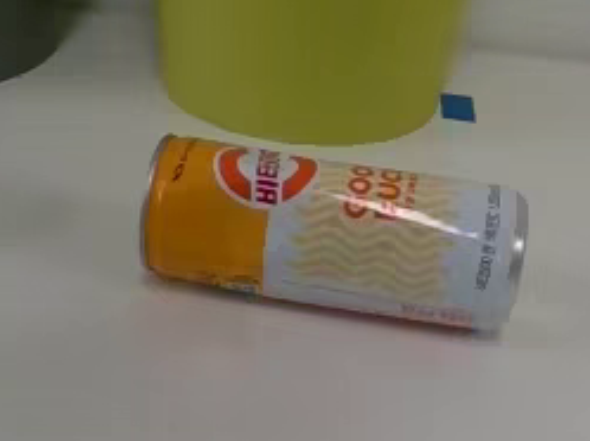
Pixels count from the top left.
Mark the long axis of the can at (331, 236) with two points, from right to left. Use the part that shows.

(521, 270) and (144, 202)

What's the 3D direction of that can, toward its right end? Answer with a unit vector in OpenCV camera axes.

[0.98, 0.18, -0.12]

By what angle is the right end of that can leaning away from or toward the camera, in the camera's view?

Toward the camera by 4°.

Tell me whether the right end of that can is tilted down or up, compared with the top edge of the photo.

Down.

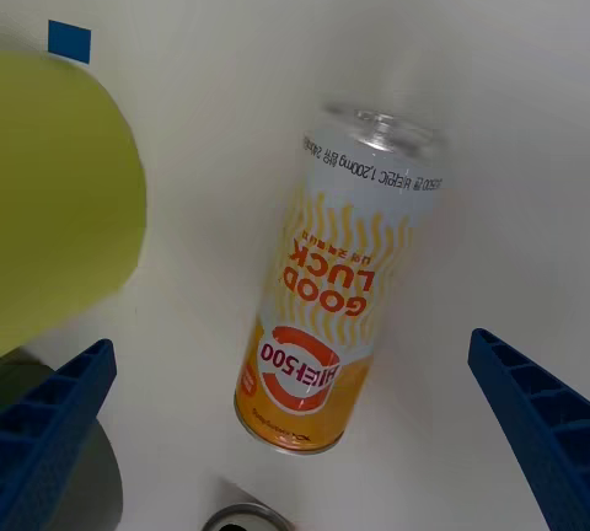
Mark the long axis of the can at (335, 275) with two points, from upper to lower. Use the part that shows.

(387, 112) and (278, 448)

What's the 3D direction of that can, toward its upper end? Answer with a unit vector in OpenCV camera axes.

[0.25, -0.86, -0.46]

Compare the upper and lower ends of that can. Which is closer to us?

The upper end.

